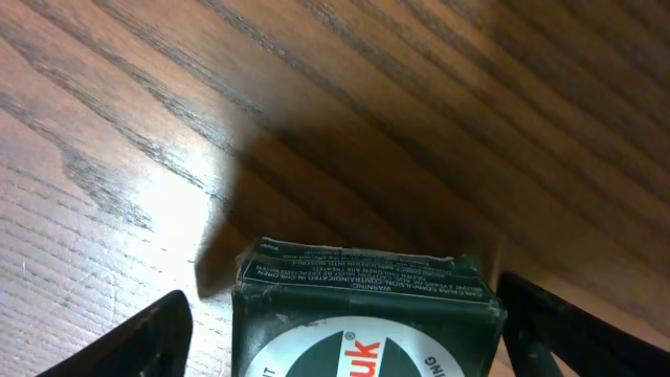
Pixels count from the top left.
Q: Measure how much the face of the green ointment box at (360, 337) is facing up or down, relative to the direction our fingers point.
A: up by 11 degrees
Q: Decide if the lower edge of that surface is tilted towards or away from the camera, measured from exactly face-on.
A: away from the camera
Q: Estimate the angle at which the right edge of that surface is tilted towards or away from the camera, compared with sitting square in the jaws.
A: 0 degrees
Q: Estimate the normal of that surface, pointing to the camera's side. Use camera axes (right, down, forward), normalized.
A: [-0.01, 0.24, -0.97]
